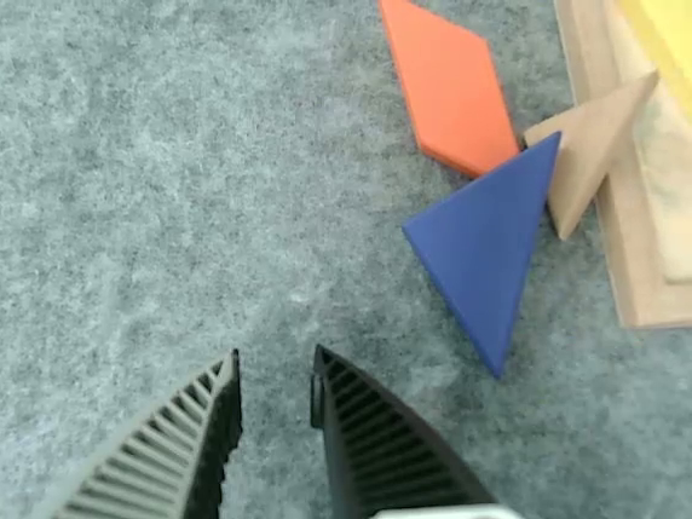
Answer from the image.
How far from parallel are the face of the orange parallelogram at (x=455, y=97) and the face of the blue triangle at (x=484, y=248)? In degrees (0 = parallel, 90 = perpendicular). 5 deg.
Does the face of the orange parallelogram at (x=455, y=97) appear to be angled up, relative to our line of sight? Yes.
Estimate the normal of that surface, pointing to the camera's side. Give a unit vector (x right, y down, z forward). (-0.02, -0.11, -0.99)
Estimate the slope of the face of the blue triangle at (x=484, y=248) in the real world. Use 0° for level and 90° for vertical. 12 deg.
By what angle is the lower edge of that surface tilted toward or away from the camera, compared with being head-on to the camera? Toward by 8 deg.
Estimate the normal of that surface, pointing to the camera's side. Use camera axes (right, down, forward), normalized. (-0.10, -0.12, -0.99)
